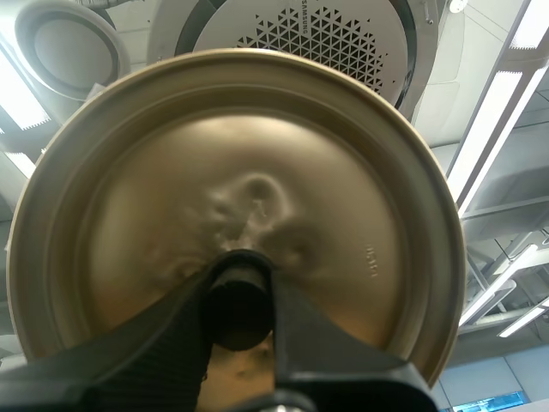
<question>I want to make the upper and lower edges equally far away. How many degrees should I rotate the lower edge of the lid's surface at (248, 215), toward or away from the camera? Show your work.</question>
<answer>Normal (right, down, forward): (-0.01, 0.09, -1.00)
Result: Turn it 7 degrees toward the camera</answer>
